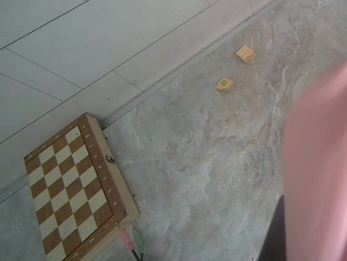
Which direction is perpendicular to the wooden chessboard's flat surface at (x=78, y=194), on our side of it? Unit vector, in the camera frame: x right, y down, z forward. [-0.52, -0.32, -0.79]
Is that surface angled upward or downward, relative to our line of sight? Up.
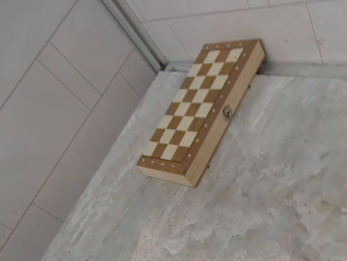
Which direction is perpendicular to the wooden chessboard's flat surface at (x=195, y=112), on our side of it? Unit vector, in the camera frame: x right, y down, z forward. [-0.58, -0.62, -0.53]
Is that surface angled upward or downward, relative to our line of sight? Up.
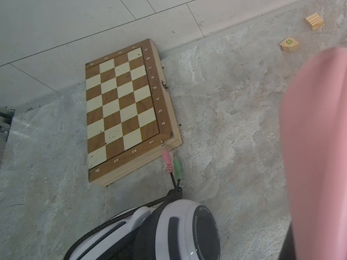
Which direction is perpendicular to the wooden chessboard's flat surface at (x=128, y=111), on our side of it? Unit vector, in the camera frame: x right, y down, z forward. [-0.48, -0.41, -0.77]
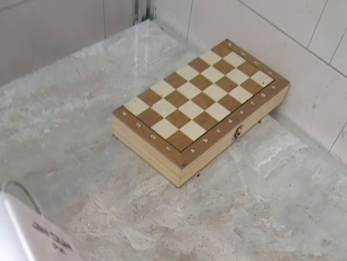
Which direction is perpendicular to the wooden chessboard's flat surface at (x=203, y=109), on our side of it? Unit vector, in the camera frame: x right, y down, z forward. [0.12, -0.77, -0.62]
